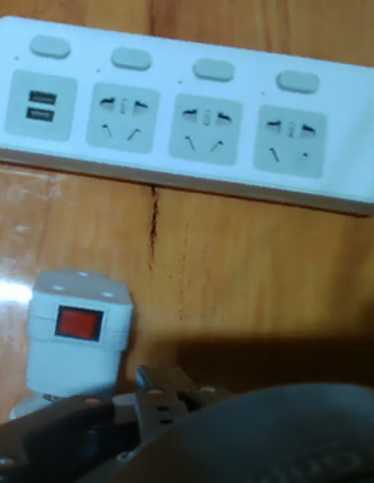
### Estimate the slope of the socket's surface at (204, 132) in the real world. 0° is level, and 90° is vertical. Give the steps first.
Normal (right, down, forward): x=0.16, y=-0.09, z=-0.98
Up: x=0.19, y=-0.13, z=-0.97
Result: 3 degrees

